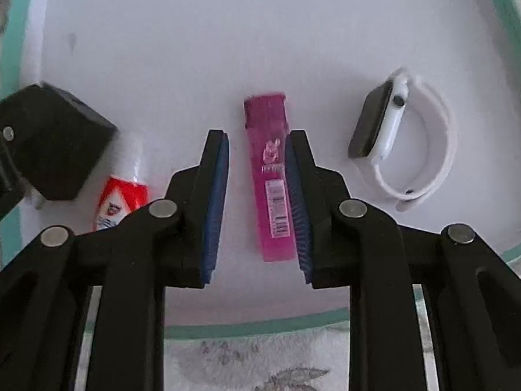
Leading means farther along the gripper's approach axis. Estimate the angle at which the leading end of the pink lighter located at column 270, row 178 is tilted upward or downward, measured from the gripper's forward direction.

up by 52°

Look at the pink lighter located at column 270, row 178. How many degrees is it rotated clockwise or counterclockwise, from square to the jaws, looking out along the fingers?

CCW by 6°

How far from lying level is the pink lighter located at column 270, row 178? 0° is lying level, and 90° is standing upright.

1°

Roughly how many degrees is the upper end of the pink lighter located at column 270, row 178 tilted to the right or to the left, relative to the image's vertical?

left by 6°

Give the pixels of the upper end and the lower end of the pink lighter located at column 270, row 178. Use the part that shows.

column 261, row 94 and column 277, row 261

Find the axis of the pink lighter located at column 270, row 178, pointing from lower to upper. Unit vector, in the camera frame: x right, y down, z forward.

(-0.09, -1.00, -0.01)

